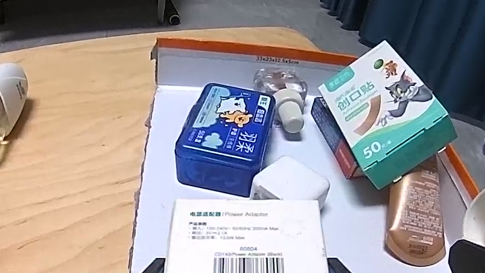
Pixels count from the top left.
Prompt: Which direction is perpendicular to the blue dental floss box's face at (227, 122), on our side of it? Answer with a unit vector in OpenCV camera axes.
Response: (0.12, -0.78, -0.61)

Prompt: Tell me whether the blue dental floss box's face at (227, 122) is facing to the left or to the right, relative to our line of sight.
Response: right

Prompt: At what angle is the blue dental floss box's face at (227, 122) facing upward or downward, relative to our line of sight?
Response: up by 54 degrees

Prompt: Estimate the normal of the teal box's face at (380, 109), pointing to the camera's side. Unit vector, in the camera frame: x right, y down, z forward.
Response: (-0.61, -0.52, -0.59)

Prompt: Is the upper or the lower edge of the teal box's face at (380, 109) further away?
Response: upper

